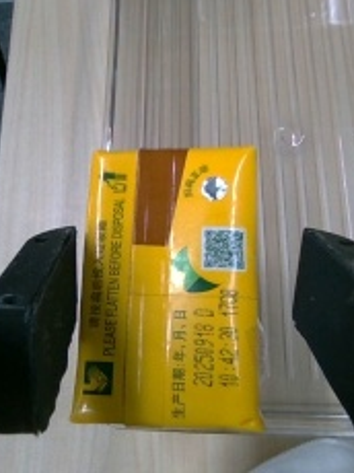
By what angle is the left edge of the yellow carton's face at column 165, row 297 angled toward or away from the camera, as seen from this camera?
away by 5°

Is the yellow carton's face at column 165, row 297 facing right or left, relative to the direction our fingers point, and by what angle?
left by 9°

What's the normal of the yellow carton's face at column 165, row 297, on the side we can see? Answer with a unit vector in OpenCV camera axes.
x=-0.06, y=-0.26, z=-0.96

